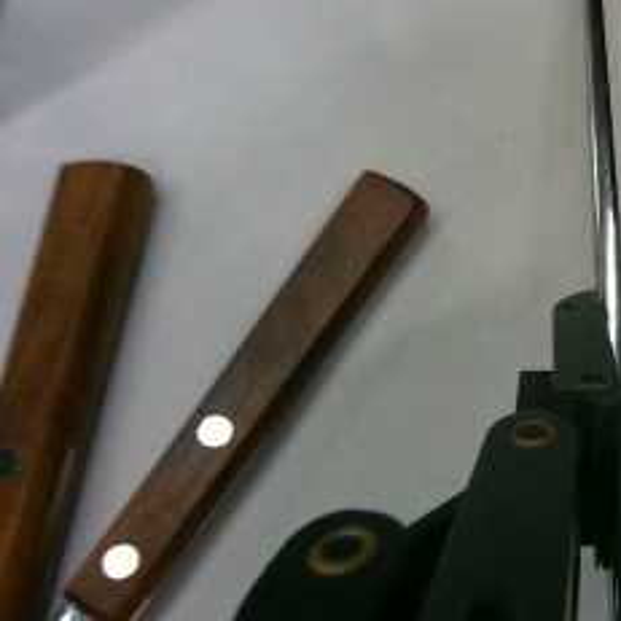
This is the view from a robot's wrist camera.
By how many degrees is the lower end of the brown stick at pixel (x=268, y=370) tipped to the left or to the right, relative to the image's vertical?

36° to the left

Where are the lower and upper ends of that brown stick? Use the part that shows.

(x=90, y=615) and (x=403, y=185)

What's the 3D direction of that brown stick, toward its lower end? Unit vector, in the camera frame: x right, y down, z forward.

[-0.56, 0.83, 0.01]

